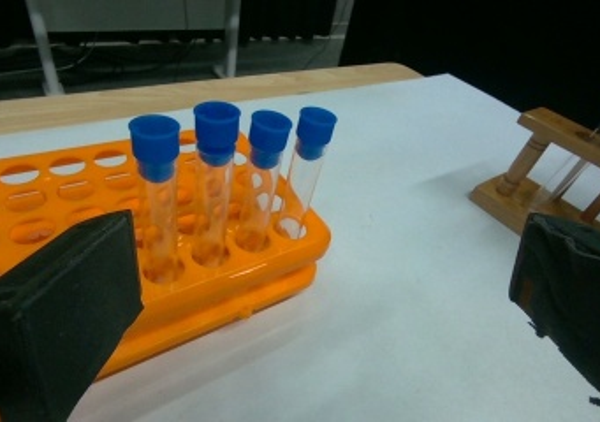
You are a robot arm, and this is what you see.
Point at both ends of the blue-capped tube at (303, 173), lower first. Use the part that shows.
(286, 237) and (321, 108)

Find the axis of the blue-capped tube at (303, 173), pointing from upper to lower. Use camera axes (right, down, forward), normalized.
x=-0.21, y=0.74, z=0.64

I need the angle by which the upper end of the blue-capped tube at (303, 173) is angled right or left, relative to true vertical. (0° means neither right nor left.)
1° right

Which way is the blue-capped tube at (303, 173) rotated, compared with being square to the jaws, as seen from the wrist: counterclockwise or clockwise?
clockwise

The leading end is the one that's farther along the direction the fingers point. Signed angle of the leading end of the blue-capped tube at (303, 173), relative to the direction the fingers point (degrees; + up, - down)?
-67

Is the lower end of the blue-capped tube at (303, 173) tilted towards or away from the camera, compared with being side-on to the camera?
away from the camera

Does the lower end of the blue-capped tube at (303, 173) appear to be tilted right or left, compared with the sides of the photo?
left

